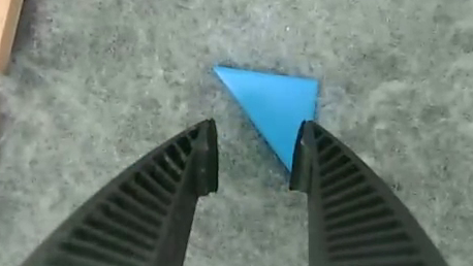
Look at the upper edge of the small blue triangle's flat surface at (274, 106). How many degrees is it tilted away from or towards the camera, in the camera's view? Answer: 7 degrees towards.
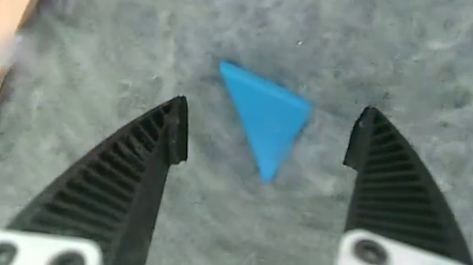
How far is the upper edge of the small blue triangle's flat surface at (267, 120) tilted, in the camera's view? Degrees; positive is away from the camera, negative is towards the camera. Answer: -25
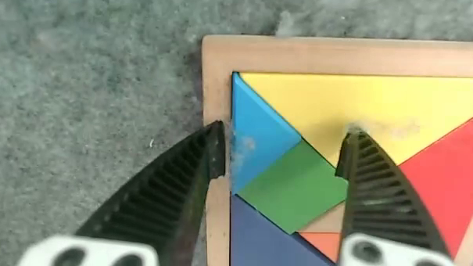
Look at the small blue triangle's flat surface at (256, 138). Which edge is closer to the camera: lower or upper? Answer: Upper.
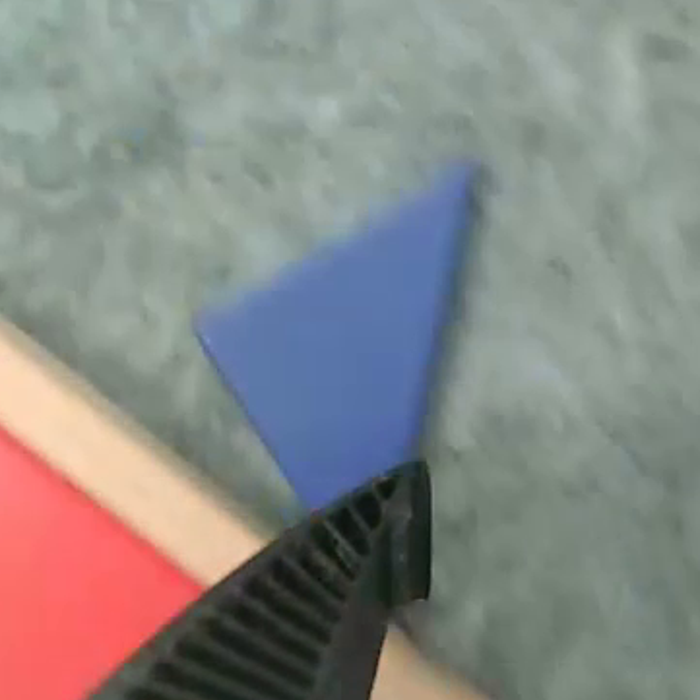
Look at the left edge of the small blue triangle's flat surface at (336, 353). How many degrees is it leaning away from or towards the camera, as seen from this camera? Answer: 1 degree towards.
